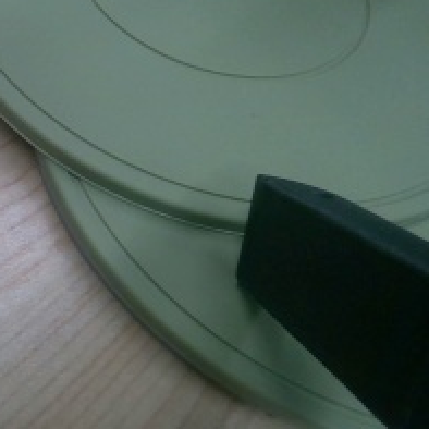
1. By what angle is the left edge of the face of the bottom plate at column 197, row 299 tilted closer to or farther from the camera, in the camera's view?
23° closer
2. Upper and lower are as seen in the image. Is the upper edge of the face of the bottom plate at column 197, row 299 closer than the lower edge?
no
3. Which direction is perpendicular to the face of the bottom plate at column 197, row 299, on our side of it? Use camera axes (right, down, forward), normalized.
[0.41, -0.32, -0.86]
